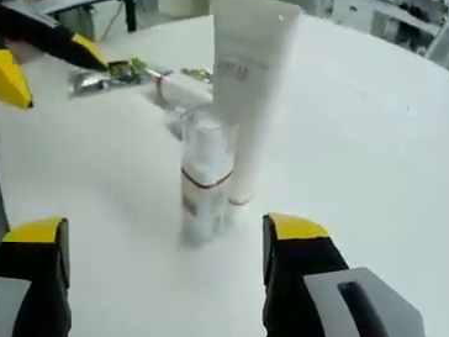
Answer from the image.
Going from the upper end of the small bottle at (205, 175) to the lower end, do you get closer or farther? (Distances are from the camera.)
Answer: farther
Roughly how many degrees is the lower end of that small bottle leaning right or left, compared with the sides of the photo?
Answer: left by 4°
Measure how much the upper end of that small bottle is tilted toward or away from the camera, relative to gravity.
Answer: away by 8°
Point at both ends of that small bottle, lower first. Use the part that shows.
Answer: (200, 242) and (209, 106)
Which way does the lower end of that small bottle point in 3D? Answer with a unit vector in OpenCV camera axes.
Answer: (-0.08, 0.79, 0.61)
